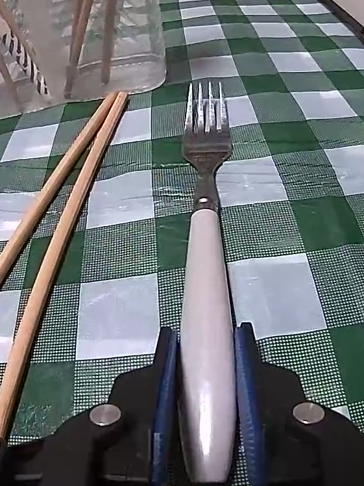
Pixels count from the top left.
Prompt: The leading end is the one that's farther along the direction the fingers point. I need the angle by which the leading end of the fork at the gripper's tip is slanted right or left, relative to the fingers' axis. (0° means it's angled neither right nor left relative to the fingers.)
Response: 0°.

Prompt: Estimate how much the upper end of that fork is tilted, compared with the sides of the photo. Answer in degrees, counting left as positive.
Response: 0

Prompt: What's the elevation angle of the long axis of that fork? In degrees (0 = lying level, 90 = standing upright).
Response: 4°.

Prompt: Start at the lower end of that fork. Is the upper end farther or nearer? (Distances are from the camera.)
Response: Farther.

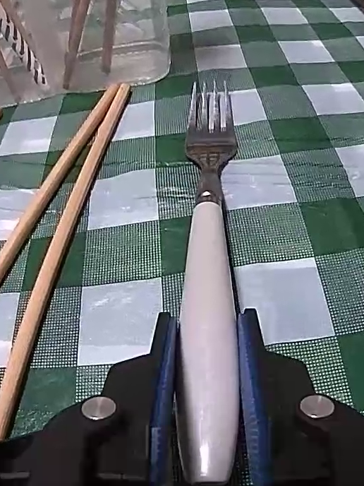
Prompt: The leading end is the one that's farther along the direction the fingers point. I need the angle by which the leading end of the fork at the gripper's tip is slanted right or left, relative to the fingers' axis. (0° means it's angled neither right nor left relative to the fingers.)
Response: 1° right.

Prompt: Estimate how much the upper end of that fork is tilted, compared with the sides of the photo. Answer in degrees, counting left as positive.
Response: 0

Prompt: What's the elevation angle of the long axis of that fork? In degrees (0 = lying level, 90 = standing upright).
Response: 9°.

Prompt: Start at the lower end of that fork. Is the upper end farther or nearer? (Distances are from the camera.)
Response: Farther.

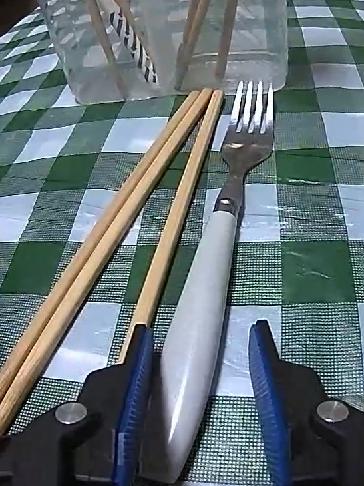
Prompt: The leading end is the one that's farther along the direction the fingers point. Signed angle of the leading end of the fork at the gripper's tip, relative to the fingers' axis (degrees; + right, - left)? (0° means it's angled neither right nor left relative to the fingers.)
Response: 15

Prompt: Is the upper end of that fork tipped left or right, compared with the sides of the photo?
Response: Right.

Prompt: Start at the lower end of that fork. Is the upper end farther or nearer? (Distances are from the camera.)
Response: Farther.

